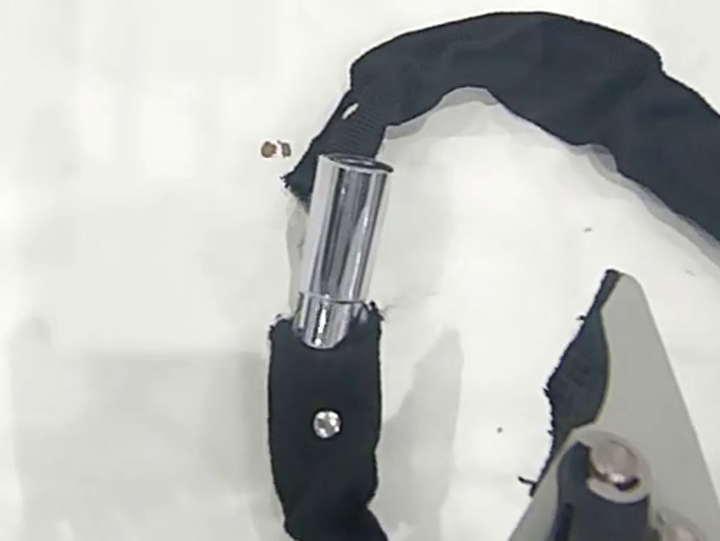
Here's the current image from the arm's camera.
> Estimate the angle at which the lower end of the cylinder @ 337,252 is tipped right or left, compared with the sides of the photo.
11° left
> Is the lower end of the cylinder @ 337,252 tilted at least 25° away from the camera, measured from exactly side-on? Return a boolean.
false
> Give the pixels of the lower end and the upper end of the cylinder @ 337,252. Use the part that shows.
318,349 and 355,155
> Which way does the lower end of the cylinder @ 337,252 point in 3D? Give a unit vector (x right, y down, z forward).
[-0.19, 0.93, 0.30]
